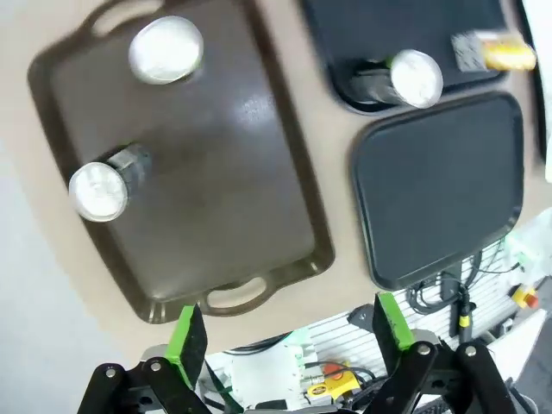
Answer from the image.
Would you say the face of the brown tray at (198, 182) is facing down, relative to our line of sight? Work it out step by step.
Normal (right, down, forward): [0.16, 0.34, -0.93]
Result: yes
